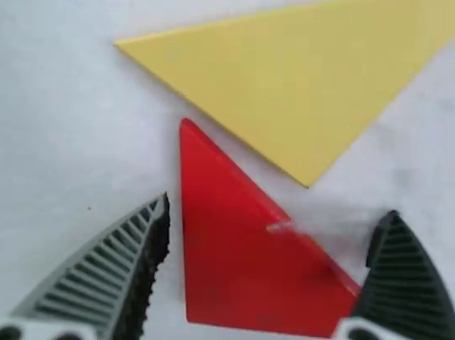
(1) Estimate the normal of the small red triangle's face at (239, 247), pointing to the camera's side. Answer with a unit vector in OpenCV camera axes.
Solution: [-0.05, 0.42, -0.90]
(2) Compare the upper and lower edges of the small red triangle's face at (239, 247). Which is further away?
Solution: lower
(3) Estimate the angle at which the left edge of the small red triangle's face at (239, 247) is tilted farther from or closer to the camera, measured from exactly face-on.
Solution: farther by 2°
